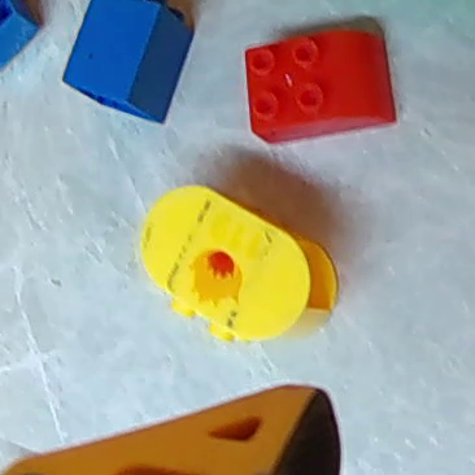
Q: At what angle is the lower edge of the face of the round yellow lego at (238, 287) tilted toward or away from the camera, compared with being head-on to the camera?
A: toward the camera by 3 deg
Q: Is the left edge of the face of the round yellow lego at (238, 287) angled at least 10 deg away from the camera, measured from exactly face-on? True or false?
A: true
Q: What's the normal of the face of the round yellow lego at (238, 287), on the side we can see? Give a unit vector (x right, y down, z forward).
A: (-0.38, -0.11, -0.92)
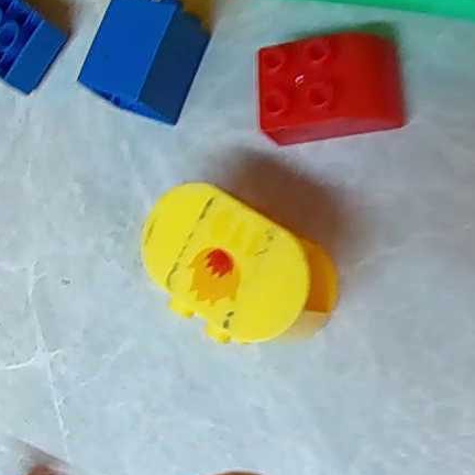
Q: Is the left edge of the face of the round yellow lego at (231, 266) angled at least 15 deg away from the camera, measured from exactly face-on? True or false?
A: true
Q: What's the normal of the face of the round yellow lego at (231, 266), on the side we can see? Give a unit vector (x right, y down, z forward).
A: (-0.40, -0.15, -0.91)
